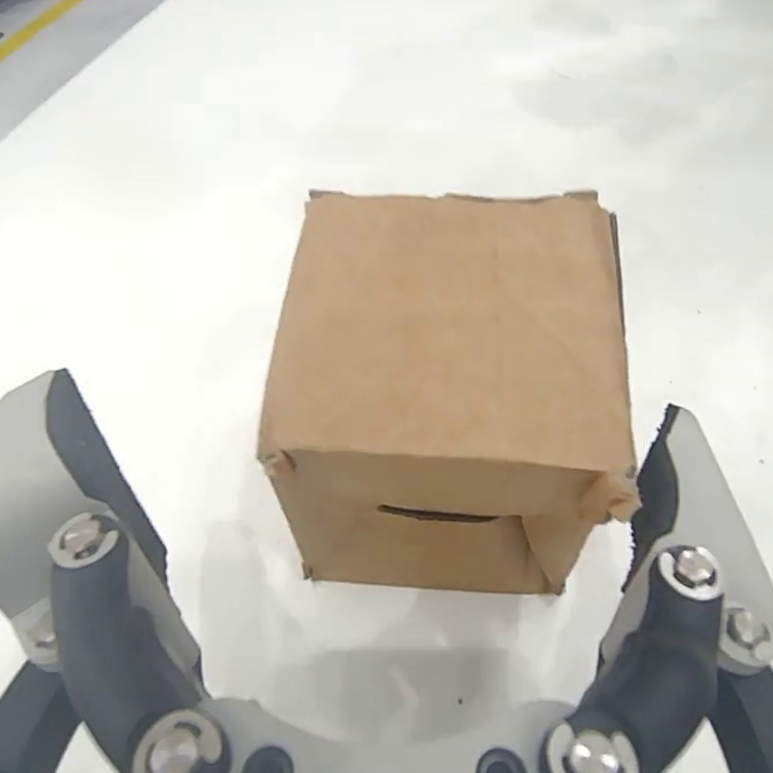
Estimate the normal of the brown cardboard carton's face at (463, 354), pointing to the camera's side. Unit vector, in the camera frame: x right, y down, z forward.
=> [-0.04, -0.59, -0.81]
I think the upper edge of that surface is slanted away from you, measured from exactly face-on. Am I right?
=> yes
